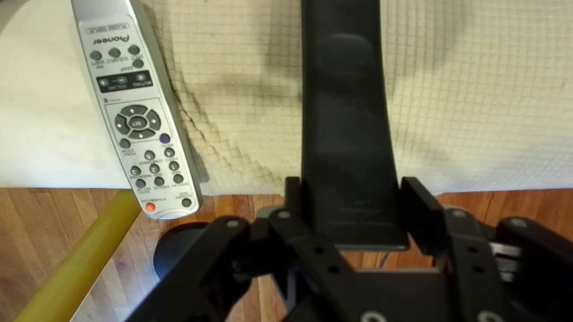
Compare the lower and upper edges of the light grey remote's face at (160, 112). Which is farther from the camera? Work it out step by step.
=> Normal (right, down, forward): x=0.03, y=0.43, z=-0.90
Result: Lower.
